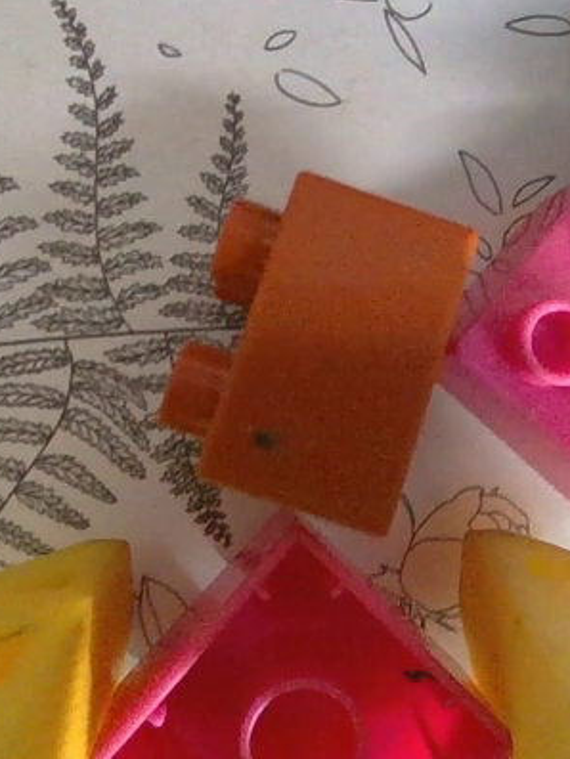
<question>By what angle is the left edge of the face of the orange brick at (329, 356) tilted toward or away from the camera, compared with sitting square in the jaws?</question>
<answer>4 degrees toward the camera.</answer>
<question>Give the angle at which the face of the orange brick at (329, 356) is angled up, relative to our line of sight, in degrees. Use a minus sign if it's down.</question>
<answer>3</answer>
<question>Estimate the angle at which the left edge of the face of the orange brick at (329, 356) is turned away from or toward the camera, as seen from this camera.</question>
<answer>6 degrees toward the camera.</answer>
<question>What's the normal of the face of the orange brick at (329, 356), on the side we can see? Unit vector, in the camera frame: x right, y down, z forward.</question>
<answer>(0.05, -0.02, -1.00)</answer>
